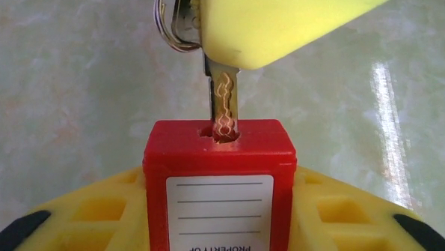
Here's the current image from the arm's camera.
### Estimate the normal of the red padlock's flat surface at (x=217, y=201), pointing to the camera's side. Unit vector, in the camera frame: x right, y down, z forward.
(0.06, 0.40, -0.91)

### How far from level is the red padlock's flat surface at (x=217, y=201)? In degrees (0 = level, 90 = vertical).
36 deg

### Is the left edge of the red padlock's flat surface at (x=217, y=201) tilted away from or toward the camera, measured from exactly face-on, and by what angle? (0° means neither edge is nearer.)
3 deg toward

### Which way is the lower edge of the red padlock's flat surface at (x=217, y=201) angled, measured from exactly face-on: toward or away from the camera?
Away

